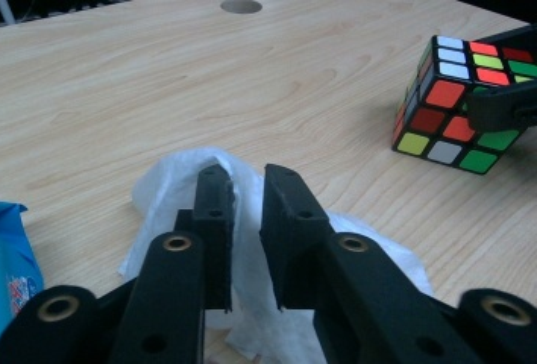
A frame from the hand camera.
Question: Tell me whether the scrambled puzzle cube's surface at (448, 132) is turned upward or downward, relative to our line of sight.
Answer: Downward.

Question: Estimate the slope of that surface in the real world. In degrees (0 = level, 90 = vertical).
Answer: 88 deg.

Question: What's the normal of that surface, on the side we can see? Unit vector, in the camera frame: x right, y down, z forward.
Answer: x=-0.32, y=0.68, z=-0.66

